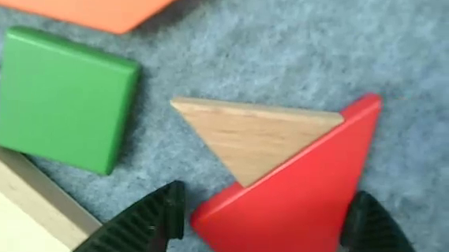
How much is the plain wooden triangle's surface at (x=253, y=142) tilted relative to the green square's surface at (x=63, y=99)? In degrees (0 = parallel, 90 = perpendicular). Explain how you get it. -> Normal (right, down, forward): [-0.02, 0.38, -0.92]
Other normal: [0.00, 0.39, -0.92]
Result: 1 degree
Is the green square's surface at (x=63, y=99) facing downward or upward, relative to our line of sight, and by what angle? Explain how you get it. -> Normal (right, down, forward): [0.00, 0.39, -0.92]
Result: down by 21 degrees
